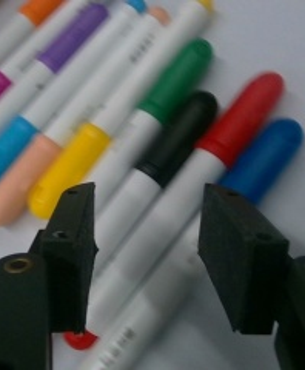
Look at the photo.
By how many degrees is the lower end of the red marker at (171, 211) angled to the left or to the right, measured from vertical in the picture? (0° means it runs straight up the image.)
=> To the left by 37 degrees
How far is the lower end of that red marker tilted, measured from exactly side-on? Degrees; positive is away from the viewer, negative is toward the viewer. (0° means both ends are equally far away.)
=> -12
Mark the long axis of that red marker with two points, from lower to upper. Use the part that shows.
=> (70, 344) and (276, 73)
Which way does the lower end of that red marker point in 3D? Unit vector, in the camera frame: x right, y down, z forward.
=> (-0.60, 0.78, -0.19)
